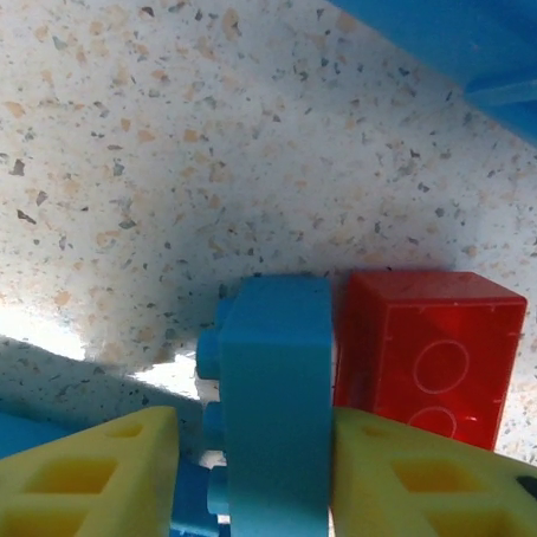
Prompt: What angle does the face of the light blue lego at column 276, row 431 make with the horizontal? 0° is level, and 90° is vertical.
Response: 12 degrees

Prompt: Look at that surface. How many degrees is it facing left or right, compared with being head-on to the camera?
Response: 0 degrees

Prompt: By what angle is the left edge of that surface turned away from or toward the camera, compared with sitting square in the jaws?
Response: away by 3 degrees

